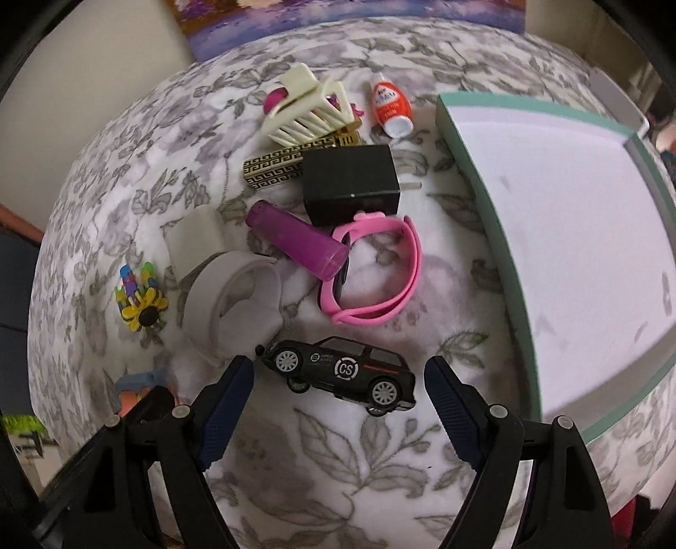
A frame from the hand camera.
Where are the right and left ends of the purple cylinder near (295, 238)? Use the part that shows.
(340, 269) and (250, 208)

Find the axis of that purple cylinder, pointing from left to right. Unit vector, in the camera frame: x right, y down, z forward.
[0.69, 0.49, -0.53]

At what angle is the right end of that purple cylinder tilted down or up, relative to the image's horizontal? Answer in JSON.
{"direction": "down", "degrees": 34}

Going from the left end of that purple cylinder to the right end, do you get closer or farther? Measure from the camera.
closer

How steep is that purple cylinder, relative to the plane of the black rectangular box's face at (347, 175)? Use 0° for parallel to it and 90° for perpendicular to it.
20°

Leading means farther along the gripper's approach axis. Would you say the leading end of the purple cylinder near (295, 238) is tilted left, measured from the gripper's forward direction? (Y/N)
Y

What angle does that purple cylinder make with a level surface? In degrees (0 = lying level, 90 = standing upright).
14°

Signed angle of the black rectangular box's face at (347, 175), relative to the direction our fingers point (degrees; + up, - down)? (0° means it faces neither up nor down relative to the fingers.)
27

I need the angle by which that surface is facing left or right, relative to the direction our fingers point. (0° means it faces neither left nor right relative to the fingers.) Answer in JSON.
{"direction": "left", "degrees": 4}

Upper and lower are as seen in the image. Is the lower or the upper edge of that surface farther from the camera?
the upper edge

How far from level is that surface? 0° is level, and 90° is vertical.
7°

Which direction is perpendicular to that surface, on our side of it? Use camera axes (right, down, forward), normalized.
[-0.05, -0.27, -0.96]

